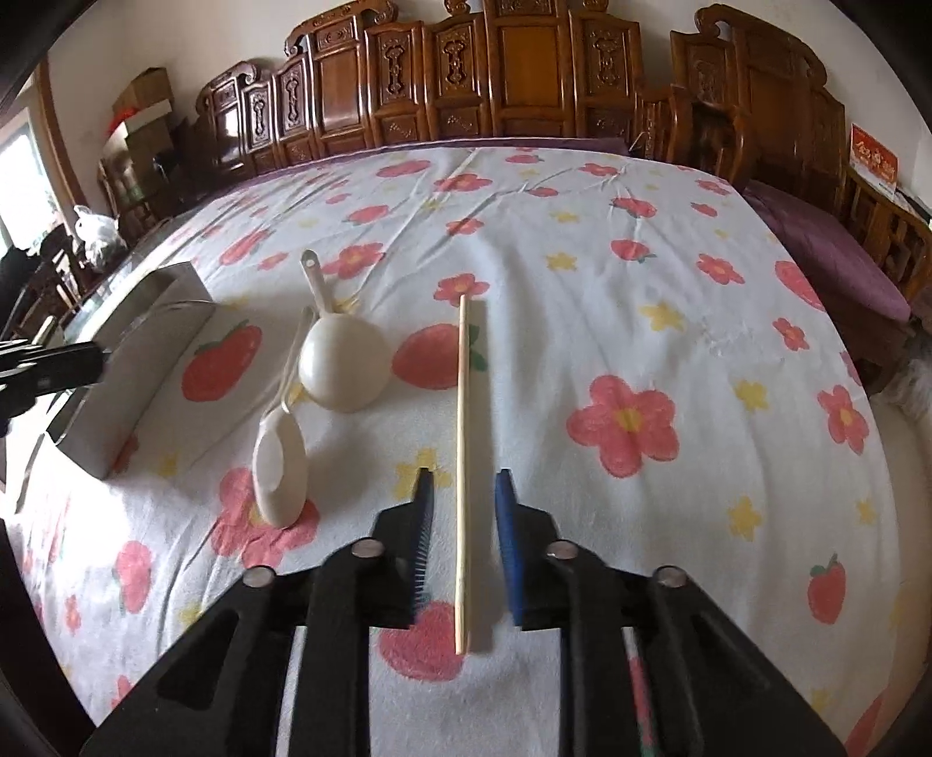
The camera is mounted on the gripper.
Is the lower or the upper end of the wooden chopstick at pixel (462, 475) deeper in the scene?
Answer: upper
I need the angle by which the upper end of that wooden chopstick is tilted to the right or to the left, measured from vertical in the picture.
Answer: right by 1°
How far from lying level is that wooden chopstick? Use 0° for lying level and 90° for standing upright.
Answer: 0°
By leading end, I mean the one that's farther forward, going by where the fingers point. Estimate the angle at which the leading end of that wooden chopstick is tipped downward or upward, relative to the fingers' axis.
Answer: up by 37°
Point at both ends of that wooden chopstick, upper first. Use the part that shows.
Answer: (464, 294) and (460, 654)
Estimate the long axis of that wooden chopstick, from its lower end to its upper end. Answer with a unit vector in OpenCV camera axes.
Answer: [0.00, -0.76, 0.64]
